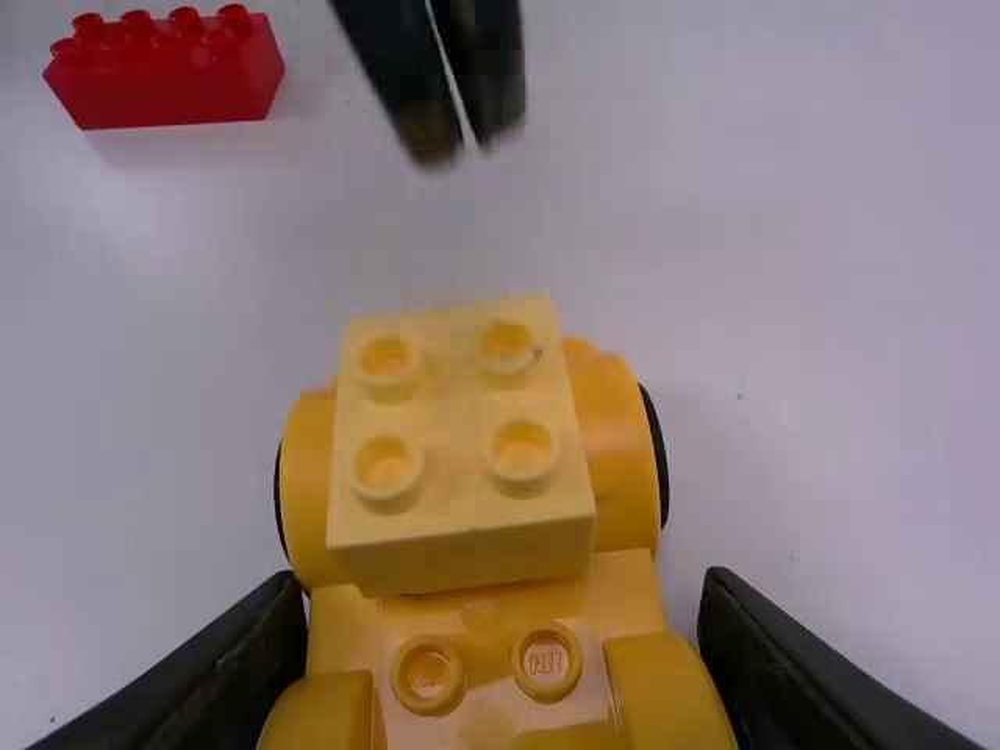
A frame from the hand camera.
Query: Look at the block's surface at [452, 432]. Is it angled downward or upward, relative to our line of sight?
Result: Up
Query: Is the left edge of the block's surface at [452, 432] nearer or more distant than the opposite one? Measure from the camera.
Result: More distant
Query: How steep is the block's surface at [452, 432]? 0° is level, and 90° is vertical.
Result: 2°
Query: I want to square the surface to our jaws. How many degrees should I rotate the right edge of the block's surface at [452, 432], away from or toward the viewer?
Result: Turn it away from the viewer by 4°
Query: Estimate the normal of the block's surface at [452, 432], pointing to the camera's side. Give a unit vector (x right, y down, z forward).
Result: x=-0.09, y=-0.55, z=-0.83
